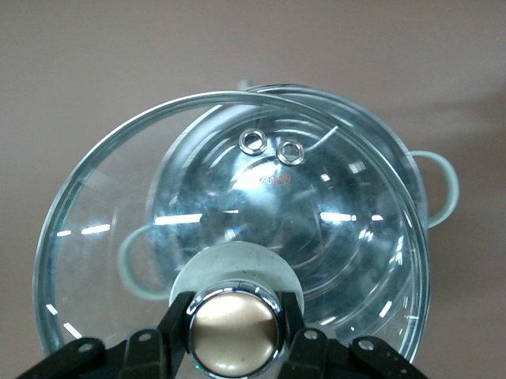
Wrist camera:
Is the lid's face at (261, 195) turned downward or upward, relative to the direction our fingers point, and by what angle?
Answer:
3° down.
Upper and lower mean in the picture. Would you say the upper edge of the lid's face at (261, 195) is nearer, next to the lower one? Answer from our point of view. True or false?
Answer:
True.
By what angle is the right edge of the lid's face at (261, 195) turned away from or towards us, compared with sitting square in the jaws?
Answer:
0°.
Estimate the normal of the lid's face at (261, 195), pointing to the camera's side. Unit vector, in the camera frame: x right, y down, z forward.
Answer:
[-0.01, 0.14, -0.99]
